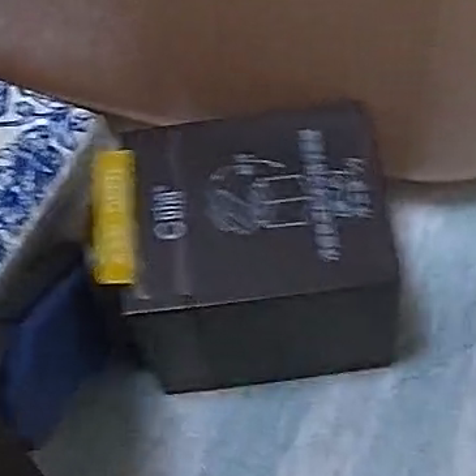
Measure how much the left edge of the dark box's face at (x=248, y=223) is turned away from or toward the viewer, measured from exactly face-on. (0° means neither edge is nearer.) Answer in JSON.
{"direction": "away", "degrees": 3}

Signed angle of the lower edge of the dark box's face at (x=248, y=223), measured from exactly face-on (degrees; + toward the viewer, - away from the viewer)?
28

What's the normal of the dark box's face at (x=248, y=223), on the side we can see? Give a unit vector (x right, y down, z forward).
(-0.06, -0.46, -0.88)

